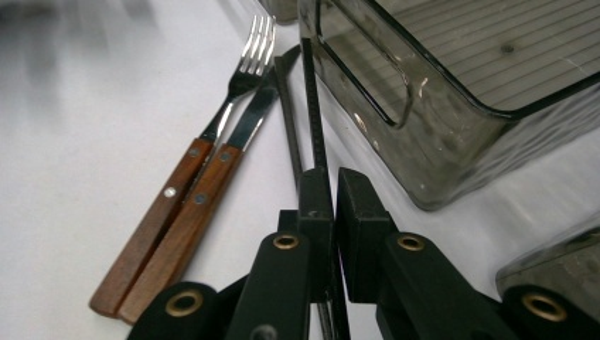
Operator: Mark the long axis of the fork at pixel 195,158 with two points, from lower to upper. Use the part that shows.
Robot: 100,314 and 279,23
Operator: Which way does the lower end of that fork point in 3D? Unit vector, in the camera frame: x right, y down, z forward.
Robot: [-0.31, 0.80, -0.51]
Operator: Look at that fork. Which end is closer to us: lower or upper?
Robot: The lower end.
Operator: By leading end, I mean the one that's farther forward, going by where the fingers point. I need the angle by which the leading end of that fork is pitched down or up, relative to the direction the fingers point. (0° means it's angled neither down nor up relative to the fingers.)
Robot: Up by 40°.
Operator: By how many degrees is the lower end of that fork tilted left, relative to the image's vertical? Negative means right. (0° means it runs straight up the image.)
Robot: 32
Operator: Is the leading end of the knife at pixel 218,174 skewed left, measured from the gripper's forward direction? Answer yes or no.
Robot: No.
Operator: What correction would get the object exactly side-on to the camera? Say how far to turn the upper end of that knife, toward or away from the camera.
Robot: Turn it toward the camera by 31°.
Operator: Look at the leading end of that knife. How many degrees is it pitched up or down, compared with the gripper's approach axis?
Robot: Up by 38°.
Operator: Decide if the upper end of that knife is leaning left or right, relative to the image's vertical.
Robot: Right.
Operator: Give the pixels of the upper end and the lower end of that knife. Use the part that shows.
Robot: 295,44 and 131,324
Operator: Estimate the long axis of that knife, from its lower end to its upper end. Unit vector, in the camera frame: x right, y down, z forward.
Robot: [0.33, -0.78, 0.53]
